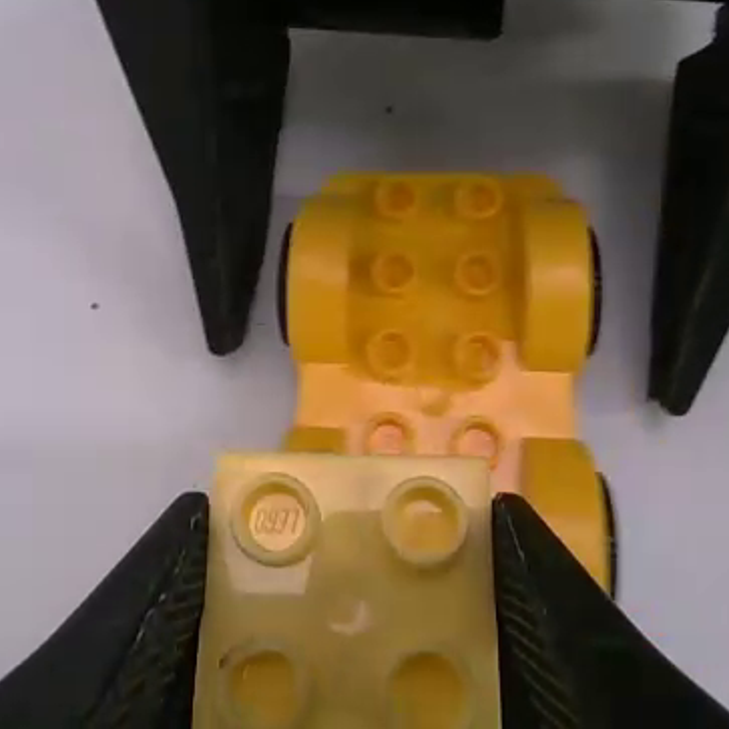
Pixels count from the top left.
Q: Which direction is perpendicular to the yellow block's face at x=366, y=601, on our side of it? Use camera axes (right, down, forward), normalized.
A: [0.03, -0.09, -1.00]
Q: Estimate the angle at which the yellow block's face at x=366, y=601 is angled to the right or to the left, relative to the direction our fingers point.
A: 0 degrees.
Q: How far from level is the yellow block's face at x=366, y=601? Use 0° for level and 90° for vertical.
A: 11 degrees.
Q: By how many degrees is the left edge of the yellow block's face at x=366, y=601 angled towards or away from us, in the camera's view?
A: 2 degrees towards us.
